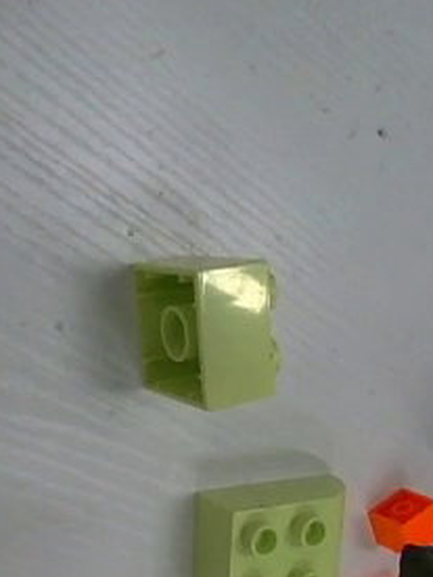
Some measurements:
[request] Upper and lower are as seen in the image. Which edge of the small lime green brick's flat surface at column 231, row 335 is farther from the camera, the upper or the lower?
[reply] Lower
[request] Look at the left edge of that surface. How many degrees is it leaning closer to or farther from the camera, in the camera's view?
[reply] 33° closer
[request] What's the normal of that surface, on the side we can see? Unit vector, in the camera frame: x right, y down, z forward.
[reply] [0.53, 0.07, -0.85]
